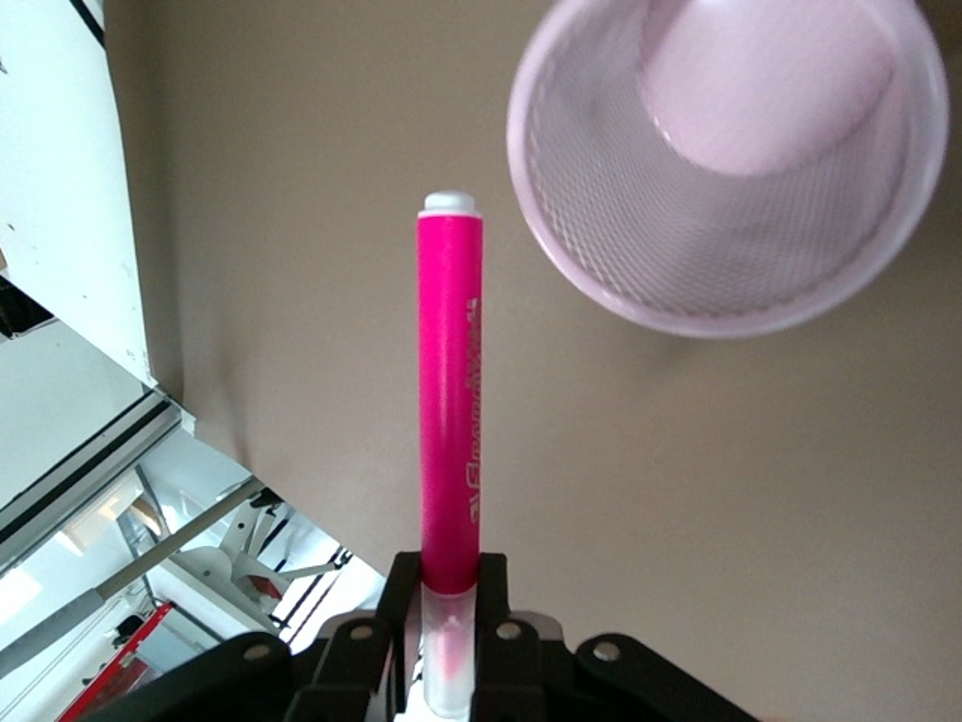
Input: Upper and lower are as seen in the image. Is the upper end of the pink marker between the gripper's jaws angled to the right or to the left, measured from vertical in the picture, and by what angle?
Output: 1 degree right
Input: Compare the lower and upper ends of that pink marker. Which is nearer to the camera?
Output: upper
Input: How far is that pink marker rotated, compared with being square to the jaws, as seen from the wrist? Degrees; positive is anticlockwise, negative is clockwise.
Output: -3
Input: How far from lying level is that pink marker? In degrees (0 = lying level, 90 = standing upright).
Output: 28 degrees
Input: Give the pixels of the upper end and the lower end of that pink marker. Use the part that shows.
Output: (453, 191) and (445, 716)
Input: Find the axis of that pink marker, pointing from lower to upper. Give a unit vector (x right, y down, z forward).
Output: [0.03, -0.97, -0.22]
